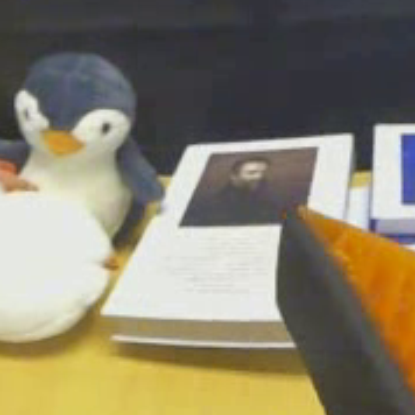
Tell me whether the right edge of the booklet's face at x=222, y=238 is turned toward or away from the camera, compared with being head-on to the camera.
Toward.

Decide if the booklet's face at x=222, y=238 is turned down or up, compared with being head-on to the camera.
Up.

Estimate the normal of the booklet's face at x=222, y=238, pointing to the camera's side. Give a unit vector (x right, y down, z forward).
[-0.17, -0.77, -0.61]

